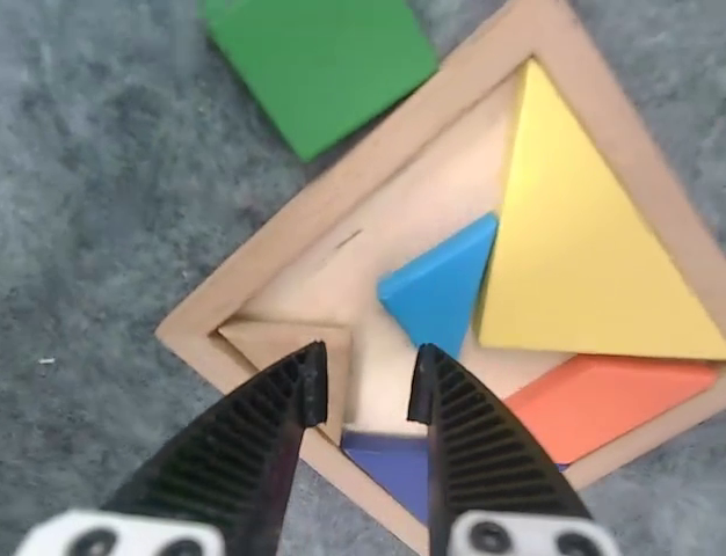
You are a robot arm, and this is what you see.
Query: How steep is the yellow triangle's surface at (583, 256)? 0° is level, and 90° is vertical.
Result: 1°
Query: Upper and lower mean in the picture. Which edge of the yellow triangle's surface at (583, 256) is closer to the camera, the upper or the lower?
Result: Upper
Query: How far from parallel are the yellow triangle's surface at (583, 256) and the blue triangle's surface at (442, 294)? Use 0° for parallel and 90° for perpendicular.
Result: 4°
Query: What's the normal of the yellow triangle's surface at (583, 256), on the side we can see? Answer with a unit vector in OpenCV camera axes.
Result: [-0.01, 0.40, -0.91]
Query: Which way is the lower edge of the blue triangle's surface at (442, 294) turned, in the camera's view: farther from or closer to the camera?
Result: Farther
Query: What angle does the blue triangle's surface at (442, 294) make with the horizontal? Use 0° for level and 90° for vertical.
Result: 3°
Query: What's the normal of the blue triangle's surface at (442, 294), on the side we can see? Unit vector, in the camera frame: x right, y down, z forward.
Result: [0.02, 0.46, -0.89]
